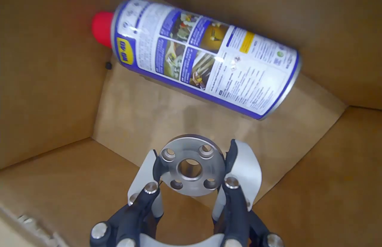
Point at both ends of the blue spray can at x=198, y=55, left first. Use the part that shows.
x=92, y=22 and x=290, y=90
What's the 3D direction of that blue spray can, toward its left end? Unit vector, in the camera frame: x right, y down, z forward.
[-0.92, -0.37, 0.13]
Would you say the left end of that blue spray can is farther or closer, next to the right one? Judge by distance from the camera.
Farther.
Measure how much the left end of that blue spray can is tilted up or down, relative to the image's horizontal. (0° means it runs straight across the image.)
Up by 19°.
